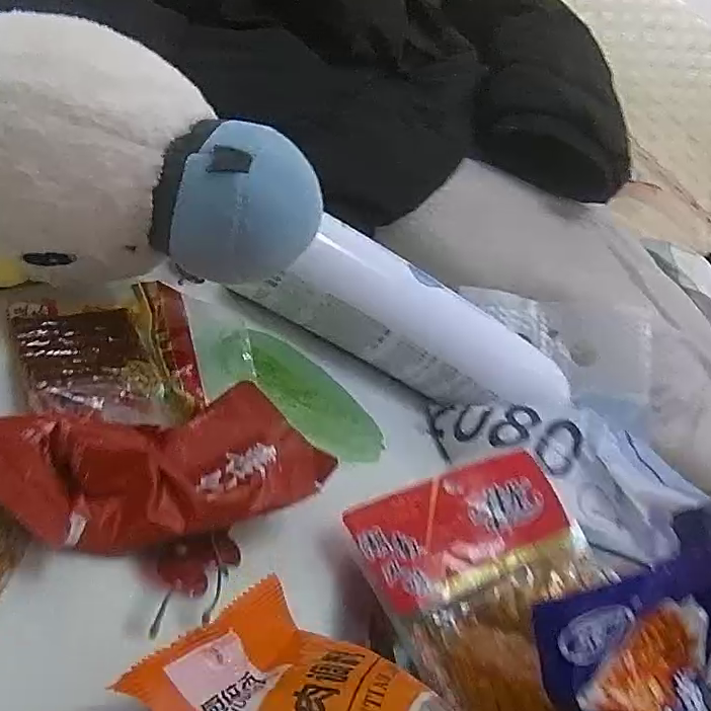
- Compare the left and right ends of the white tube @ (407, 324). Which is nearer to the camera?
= left
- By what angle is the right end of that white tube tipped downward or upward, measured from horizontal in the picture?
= 26° down
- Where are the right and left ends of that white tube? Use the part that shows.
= (566, 409) and (243, 249)
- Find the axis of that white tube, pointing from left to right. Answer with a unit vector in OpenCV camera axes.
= [0.86, 0.40, 0.31]
